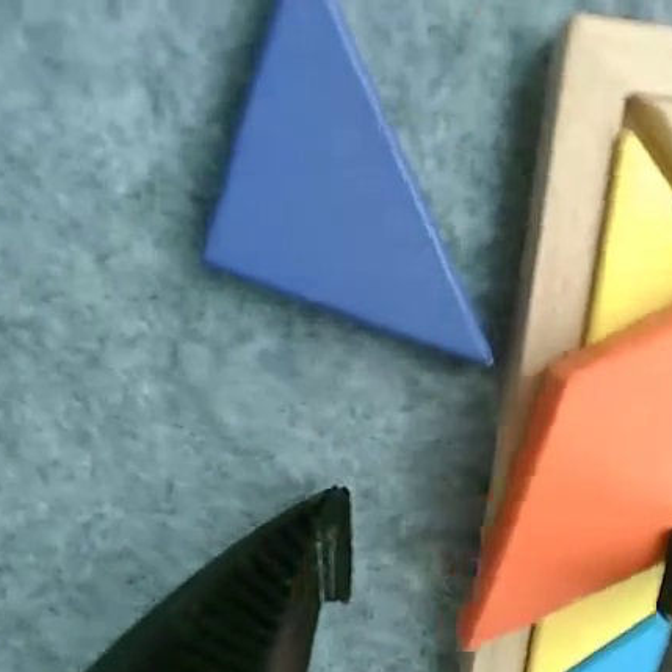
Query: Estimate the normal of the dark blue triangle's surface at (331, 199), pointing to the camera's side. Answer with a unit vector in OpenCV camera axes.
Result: [-0.04, 0.21, -0.98]
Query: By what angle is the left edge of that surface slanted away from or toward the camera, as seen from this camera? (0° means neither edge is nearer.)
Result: away by 3 degrees
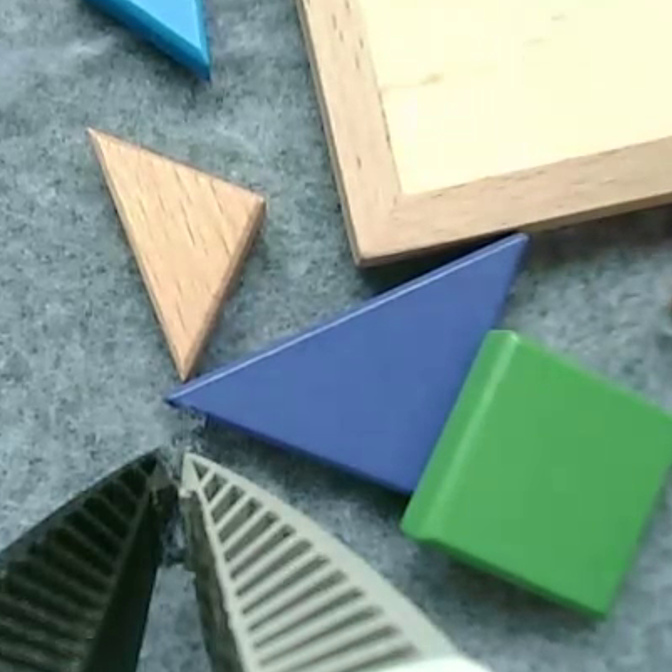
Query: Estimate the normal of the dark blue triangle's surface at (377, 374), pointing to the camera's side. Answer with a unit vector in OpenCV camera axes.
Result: [0.10, -0.11, -0.99]
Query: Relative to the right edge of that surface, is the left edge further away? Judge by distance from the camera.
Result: nope
